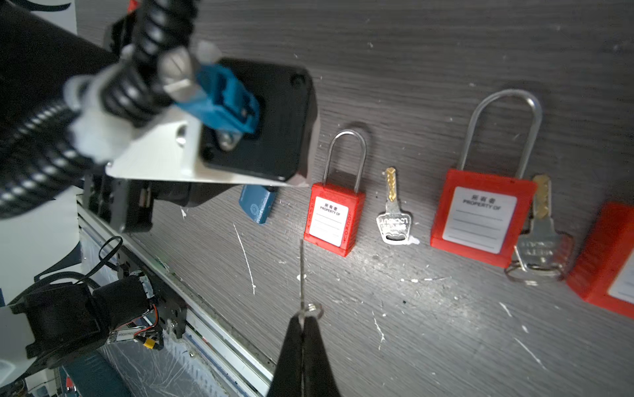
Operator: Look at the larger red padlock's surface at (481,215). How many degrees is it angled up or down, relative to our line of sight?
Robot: 12° down
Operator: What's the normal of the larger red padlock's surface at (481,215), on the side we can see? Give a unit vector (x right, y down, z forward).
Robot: x=-0.47, y=0.16, z=-0.87
